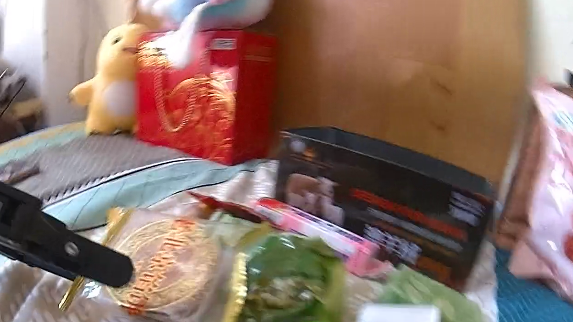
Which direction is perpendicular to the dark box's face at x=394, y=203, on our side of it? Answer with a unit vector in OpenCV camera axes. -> (-0.51, 0.11, -0.85)
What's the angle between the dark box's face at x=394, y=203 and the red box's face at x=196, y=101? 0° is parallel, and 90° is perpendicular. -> 6 deg.
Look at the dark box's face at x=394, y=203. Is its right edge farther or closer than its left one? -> Closer.
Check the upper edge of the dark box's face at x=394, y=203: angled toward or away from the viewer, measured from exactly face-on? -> Toward.
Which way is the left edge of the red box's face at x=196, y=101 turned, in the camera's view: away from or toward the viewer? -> Away.
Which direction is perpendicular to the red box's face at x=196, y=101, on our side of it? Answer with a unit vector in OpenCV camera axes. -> (-0.44, 0.17, -0.88)
